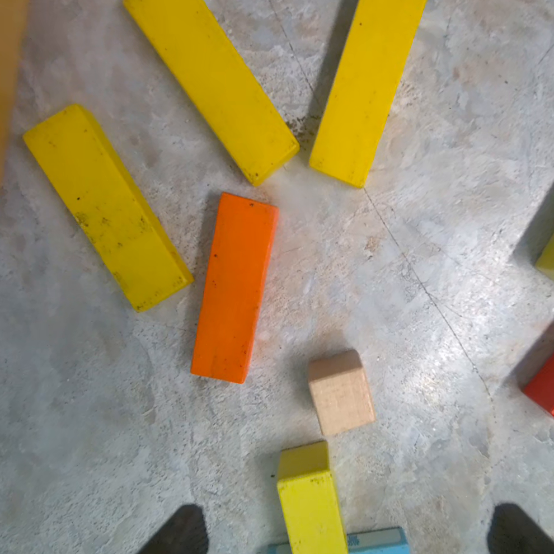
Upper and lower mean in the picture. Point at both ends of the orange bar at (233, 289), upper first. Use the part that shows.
(250, 198) and (216, 380)
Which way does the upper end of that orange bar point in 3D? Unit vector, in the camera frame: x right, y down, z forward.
(0.21, -0.97, -0.13)
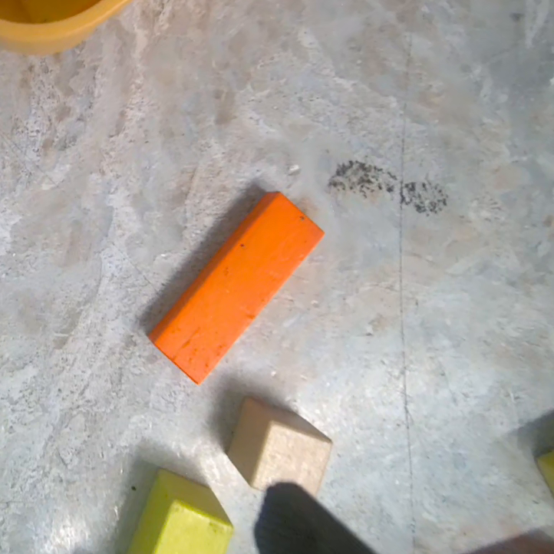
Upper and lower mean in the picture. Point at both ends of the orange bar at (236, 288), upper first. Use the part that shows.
(301, 209) and (173, 363)
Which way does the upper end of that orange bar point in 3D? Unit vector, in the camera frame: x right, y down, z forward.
(0.62, -0.76, 0.17)
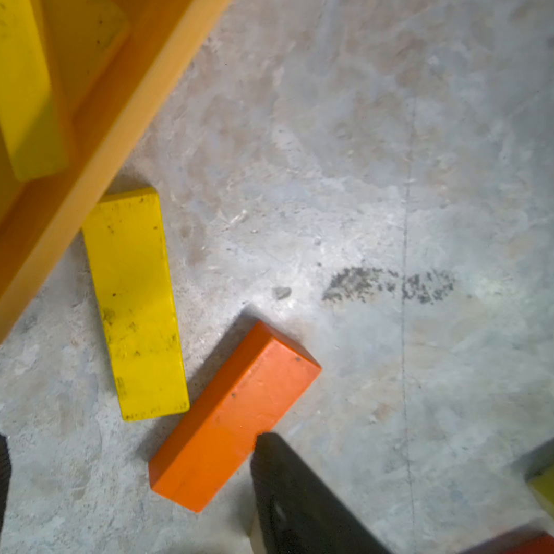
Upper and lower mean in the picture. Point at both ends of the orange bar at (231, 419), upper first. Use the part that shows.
(294, 341) and (162, 503)
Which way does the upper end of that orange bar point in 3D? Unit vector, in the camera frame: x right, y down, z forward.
(0.60, -0.80, -0.07)
